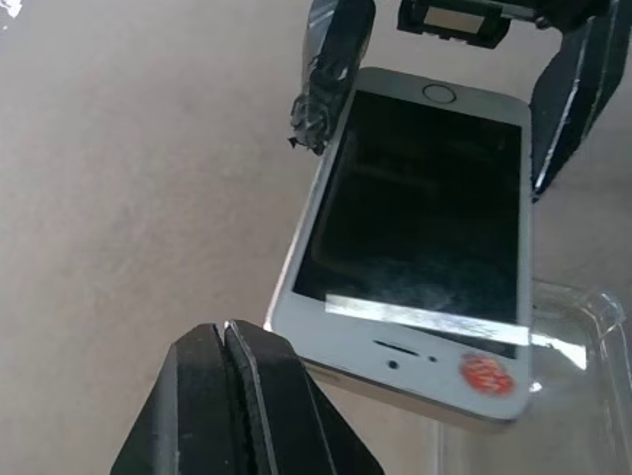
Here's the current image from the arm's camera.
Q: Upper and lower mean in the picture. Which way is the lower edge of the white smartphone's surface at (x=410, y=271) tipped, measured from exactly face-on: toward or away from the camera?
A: toward the camera
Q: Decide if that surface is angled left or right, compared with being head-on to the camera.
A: right
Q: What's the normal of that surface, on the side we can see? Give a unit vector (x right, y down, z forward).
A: x=0.18, y=-0.65, z=-0.74
